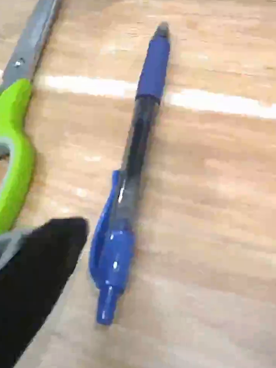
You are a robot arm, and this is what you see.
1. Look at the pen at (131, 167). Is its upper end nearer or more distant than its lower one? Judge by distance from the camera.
more distant
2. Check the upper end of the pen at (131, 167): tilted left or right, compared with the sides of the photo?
right
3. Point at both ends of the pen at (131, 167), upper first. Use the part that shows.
(165, 23) and (96, 323)
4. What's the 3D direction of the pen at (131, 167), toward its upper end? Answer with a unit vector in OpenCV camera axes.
(0.18, -0.89, 0.42)
